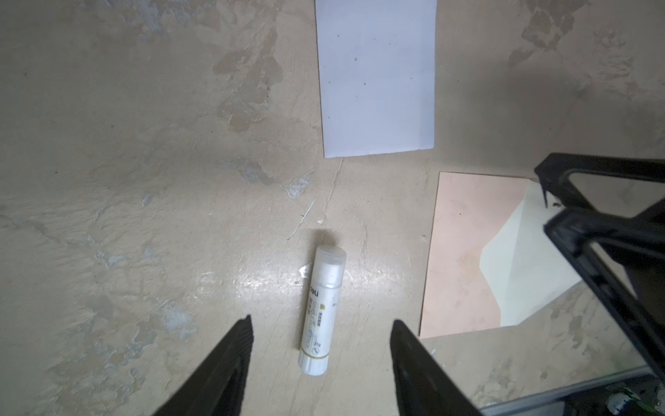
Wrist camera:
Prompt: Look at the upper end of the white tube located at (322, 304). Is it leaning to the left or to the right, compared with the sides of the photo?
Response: Right.

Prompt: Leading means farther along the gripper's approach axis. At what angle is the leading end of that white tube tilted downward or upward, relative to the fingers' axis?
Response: 67° up.

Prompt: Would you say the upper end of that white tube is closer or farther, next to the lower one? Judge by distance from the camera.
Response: Closer.

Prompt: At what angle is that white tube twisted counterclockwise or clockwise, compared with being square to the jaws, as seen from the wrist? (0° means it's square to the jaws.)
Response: 10° CW.

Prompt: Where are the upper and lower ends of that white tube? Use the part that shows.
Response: (331, 245) and (310, 375)

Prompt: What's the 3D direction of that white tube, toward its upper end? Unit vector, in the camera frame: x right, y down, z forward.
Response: x=0.17, y=-0.98, z=-0.09

